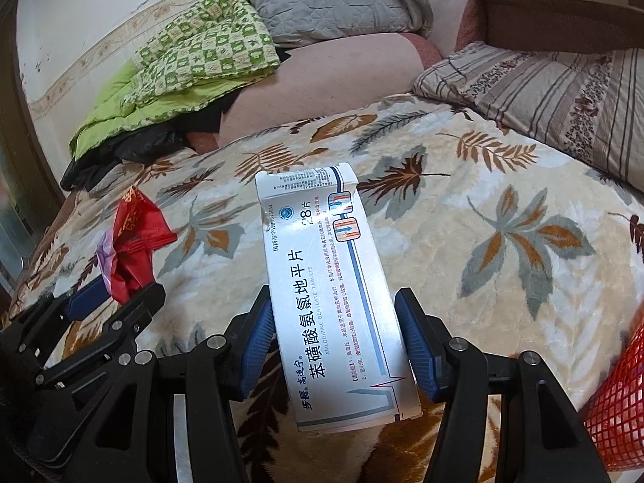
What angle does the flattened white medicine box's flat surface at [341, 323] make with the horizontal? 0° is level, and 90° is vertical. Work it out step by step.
Normal (right, down, forward): (-0.07, -0.42, -0.91)
Up: (-0.22, -0.72, -0.66)
Result: 24°
